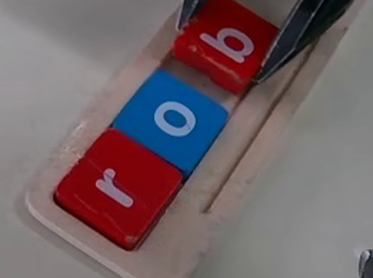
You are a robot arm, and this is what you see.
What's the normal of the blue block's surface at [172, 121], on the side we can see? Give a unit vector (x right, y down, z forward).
(0.23, -0.54, -0.81)
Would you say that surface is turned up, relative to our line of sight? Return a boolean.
True
